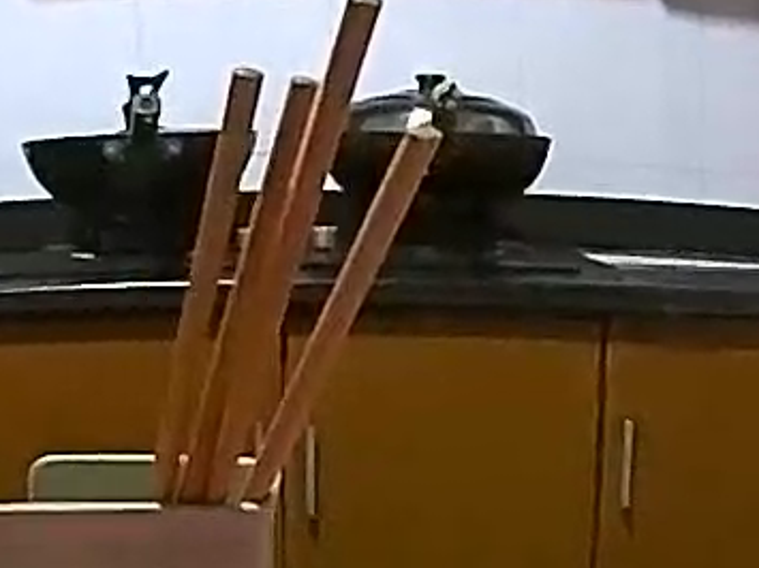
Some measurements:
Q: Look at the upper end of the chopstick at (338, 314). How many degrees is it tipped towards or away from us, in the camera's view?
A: 25° towards
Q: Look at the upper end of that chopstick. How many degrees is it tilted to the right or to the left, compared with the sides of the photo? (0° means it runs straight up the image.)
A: 25° right
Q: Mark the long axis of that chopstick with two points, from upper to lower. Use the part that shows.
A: (430, 121) and (247, 509)
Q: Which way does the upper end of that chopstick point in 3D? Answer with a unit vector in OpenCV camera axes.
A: x=0.40, y=-0.83, z=-0.38
